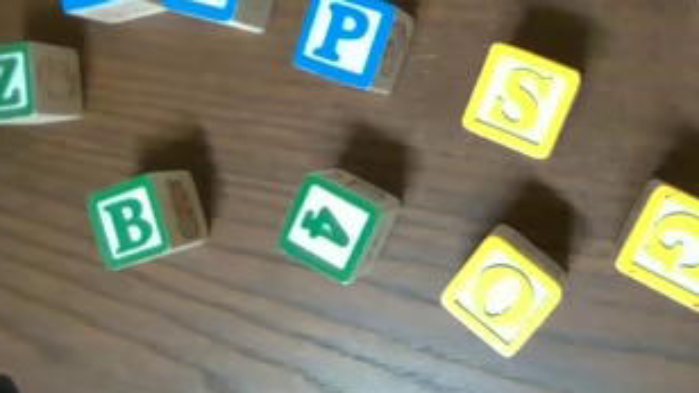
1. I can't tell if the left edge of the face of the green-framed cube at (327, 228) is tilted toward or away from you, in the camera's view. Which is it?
Away.
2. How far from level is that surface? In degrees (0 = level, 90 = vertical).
0 degrees.
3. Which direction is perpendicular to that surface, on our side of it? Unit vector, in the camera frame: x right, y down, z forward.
(-0.31, 0.07, -0.95)
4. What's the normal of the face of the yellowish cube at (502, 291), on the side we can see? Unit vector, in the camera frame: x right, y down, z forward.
(-0.30, 0.07, -0.95)
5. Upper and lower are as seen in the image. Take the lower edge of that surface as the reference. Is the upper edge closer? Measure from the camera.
Yes.
